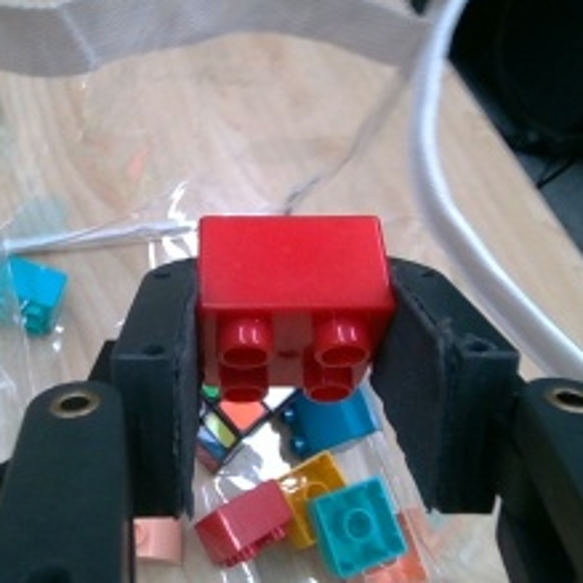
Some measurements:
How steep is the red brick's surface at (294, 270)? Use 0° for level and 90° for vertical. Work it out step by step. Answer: Normal (right, down, forward): (0.09, -0.51, -0.85)
Up: (0.35, -0.49, -0.80)
Result: 15 degrees
